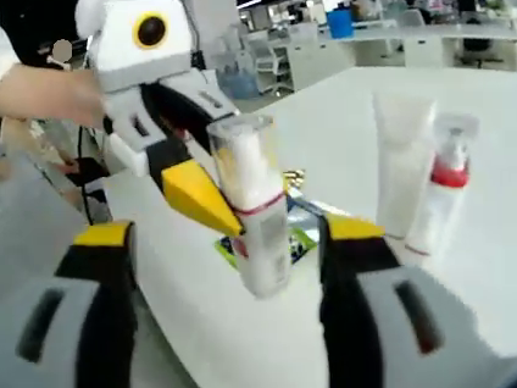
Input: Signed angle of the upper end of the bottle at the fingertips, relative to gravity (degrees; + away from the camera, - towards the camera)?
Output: 6
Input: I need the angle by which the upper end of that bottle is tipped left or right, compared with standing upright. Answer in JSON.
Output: {"direction": "right", "degrees": 2}
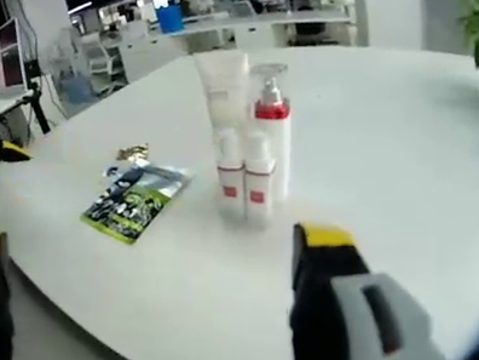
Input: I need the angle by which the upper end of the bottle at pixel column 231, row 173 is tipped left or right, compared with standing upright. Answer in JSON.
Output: {"direction": "right", "degrees": 2}
